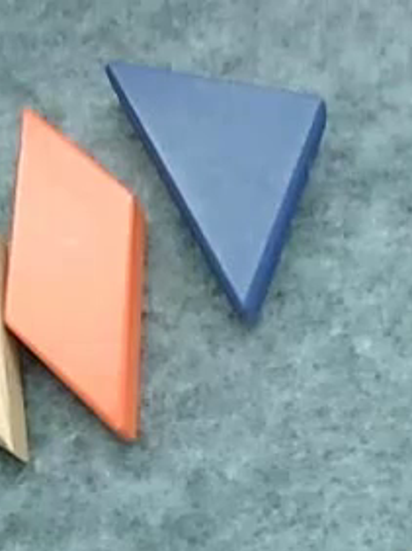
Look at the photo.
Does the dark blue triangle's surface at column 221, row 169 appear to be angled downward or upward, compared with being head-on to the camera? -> up
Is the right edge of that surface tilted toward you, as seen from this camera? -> yes
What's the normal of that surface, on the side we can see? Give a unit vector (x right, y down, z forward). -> x=-0.18, y=-0.49, z=-0.86
